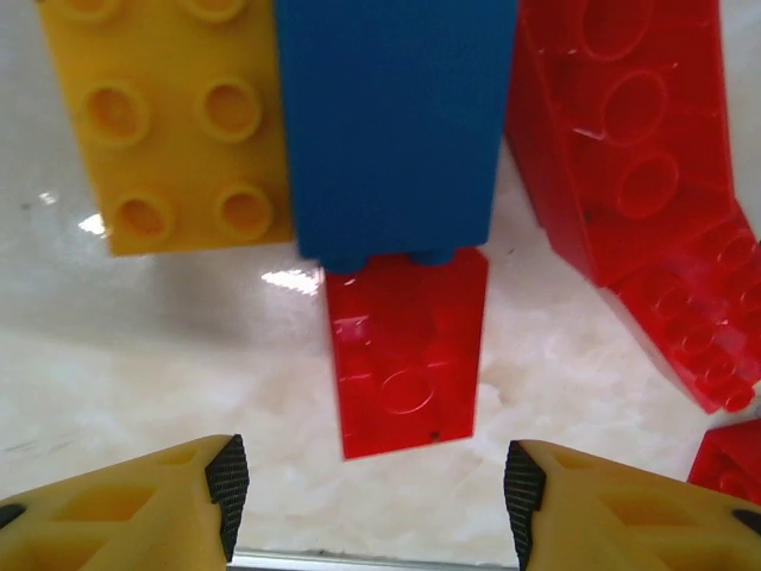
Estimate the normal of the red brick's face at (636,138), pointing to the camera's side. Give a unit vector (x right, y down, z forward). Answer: (0.20, 0.47, -0.86)
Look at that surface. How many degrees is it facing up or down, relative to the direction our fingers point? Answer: down by 3 degrees
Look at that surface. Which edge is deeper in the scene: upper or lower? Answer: lower
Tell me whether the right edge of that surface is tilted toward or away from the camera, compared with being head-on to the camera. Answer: away
